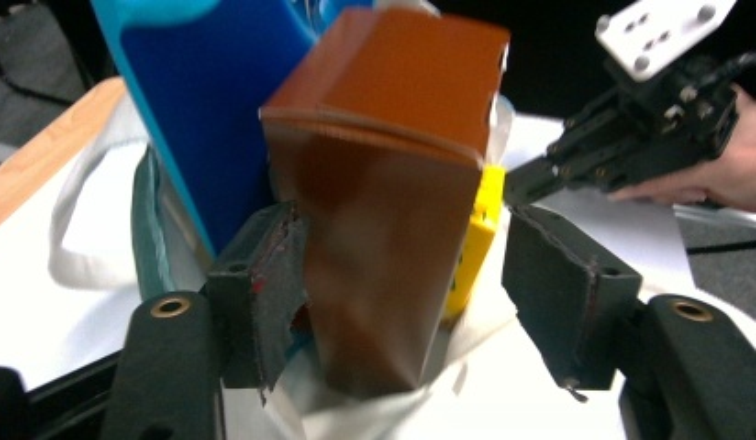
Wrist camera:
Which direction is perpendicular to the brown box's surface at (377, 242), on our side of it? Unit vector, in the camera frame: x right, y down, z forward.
x=-0.22, y=0.68, z=-0.70
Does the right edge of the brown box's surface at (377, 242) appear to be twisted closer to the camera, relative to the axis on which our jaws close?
Yes.
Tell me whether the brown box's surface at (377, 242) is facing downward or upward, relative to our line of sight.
Downward.
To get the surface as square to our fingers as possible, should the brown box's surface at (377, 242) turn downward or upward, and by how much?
Turn it 27° upward.
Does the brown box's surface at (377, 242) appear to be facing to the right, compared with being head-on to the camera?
No.
